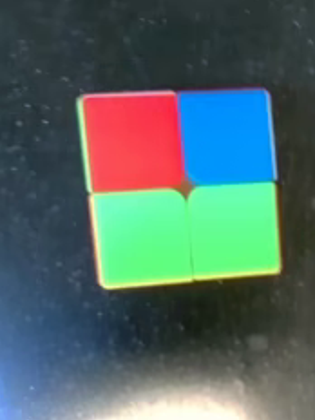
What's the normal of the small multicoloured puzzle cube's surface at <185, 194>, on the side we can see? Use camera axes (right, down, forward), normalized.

(0.02, -0.10, -1.00)

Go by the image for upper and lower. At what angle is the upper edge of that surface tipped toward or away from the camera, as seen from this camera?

7° away from the camera

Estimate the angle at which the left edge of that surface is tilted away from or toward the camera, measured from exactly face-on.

4° toward the camera

